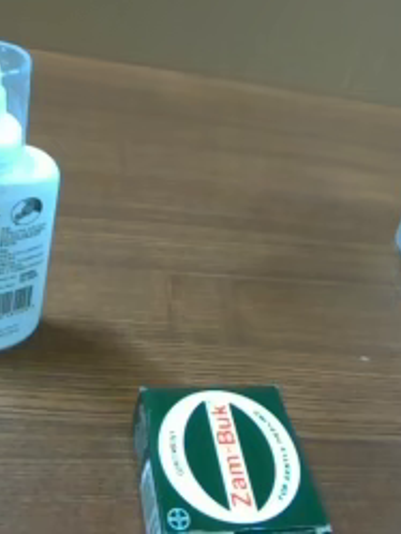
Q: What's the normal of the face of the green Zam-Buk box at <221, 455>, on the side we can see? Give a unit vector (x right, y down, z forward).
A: x=0.23, y=-0.74, z=-0.64
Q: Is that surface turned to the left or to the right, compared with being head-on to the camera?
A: right
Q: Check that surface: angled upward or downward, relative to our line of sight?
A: up
